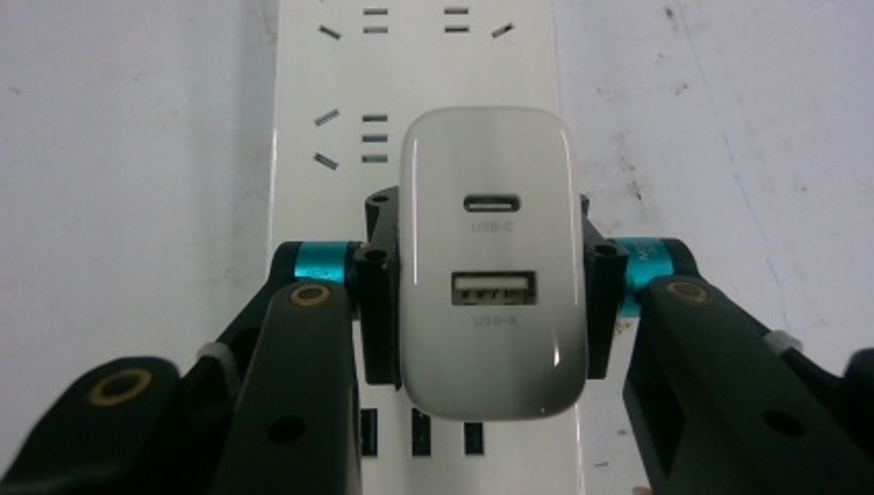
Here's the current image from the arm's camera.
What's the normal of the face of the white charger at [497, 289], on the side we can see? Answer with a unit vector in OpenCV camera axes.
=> (-0.02, -0.09, -1.00)
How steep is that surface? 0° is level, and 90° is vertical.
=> 5°
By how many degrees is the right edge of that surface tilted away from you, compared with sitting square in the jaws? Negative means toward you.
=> -1
